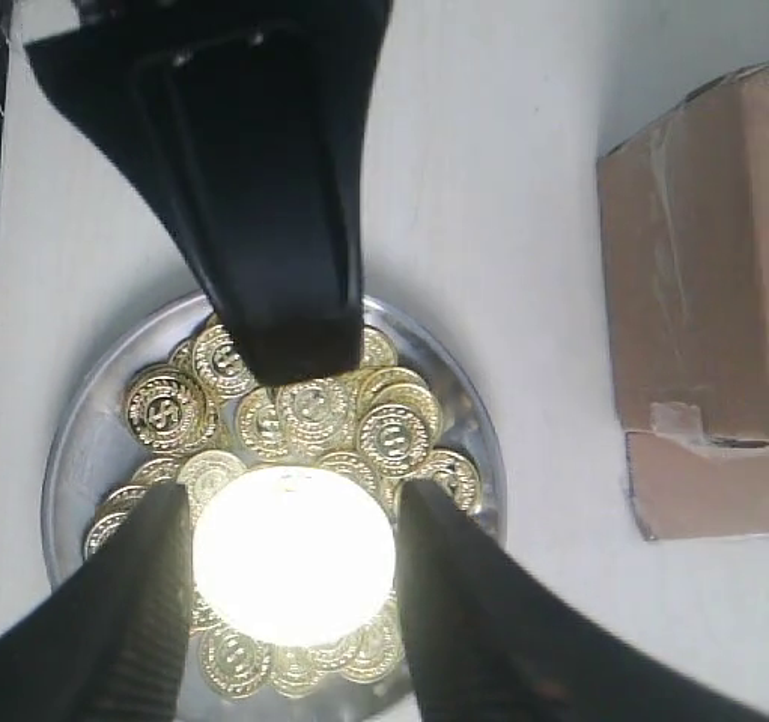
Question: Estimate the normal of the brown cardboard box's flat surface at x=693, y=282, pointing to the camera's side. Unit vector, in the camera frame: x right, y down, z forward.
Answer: x=-0.98, y=0.06, z=-0.20

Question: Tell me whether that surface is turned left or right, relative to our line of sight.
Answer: left

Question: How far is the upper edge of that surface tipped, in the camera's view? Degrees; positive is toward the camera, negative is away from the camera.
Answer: 4

